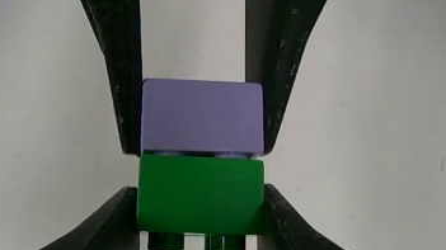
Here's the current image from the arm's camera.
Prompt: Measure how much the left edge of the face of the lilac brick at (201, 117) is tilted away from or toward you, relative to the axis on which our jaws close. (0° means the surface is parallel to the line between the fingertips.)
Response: Toward by 9°.

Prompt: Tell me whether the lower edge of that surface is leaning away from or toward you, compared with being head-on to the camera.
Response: Toward.

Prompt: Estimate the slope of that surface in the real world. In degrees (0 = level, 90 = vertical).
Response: 13°.

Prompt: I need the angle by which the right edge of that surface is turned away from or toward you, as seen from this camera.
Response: Away by 6°.

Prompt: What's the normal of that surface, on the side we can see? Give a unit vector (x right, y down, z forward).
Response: [0.15, -0.18, -0.97]

